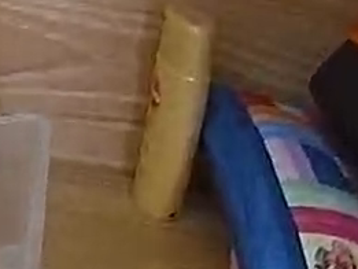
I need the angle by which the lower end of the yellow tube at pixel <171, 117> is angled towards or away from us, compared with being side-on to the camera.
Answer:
Away from us by 21 degrees.
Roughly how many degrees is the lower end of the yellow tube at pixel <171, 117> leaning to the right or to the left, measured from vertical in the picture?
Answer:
To the left by 10 degrees.
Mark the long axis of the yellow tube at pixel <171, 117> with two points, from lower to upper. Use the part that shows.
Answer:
<150, 220> and <187, 12>
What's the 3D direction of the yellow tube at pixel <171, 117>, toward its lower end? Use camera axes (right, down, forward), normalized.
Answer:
(-0.22, 0.90, 0.37)
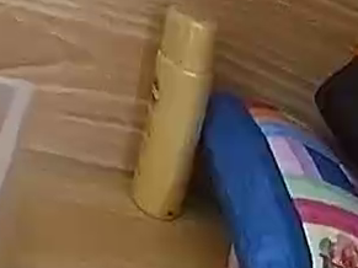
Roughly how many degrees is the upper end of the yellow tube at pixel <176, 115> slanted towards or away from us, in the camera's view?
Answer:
Towards us by 18 degrees.
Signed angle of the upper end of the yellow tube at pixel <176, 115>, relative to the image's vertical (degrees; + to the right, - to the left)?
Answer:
11
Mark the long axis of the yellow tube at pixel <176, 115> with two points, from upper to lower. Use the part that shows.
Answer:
<193, 12> and <154, 218>
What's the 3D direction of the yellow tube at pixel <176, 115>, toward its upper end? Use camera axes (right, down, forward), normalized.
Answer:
(0.24, -0.92, -0.32)
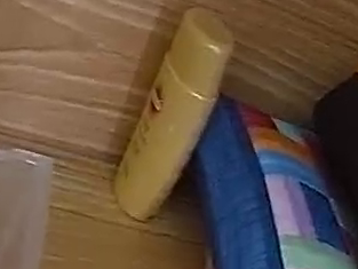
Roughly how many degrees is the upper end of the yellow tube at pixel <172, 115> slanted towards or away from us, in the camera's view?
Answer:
Towards us by 27 degrees.
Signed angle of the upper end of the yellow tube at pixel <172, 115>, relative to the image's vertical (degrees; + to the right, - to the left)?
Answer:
22
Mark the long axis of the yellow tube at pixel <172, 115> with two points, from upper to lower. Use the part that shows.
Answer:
<210, 11> and <129, 216>
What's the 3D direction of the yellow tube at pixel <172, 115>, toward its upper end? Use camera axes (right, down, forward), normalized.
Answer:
(0.37, -0.81, -0.46)
